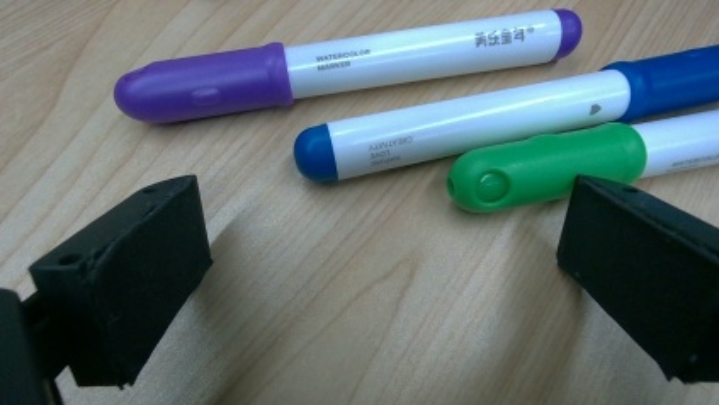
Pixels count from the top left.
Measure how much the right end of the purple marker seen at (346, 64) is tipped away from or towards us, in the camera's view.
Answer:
away from us by 8 deg
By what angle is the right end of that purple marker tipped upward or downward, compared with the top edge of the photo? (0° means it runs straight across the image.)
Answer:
upward by 9 deg
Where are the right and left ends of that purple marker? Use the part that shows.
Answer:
(581, 27) and (116, 102)
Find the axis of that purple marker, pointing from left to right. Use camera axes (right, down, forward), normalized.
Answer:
[0.98, -0.19, 0.08]
